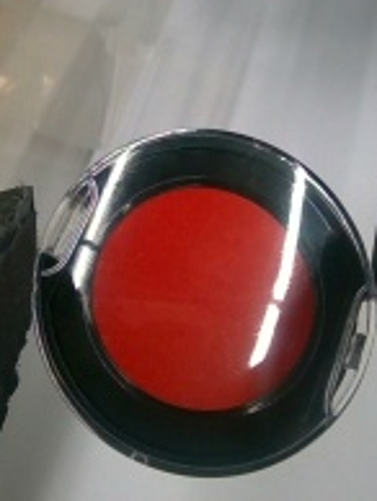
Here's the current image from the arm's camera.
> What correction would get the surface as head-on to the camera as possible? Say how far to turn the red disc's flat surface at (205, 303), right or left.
turn it 9° left
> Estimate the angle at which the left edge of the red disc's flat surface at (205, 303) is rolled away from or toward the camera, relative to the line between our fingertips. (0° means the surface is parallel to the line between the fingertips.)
4° toward
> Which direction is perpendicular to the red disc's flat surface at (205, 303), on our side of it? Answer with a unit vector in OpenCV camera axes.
(0.12, -0.23, -0.97)
